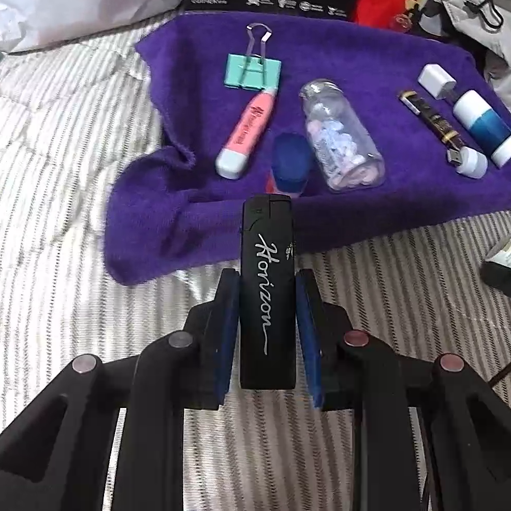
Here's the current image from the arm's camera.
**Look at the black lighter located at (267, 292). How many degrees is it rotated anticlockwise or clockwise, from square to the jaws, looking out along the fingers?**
1 deg anticlockwise

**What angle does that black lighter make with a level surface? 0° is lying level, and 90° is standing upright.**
6 deg

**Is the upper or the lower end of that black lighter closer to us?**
the lower end

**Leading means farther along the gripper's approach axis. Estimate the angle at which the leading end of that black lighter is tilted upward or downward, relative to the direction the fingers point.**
48 deg upward

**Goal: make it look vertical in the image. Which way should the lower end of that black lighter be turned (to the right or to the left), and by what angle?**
turn it 1 deg to the left

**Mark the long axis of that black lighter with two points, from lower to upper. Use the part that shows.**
(269, 390) and (265, 193)

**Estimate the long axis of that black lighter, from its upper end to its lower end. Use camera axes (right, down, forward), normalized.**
[0.01, 0.96, -0.28]

